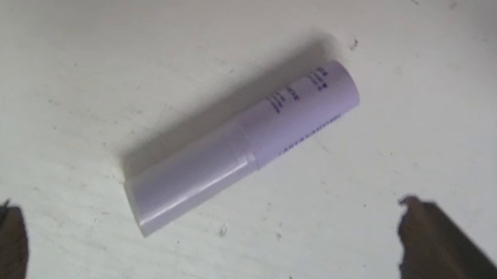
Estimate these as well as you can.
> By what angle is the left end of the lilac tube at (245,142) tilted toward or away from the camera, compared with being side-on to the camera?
4° toward the camera
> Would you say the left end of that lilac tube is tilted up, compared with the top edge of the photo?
no
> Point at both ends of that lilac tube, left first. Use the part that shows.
(133,214) and (349,75)
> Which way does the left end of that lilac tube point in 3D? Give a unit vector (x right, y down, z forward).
[-0.86, 0.50, -0.08]
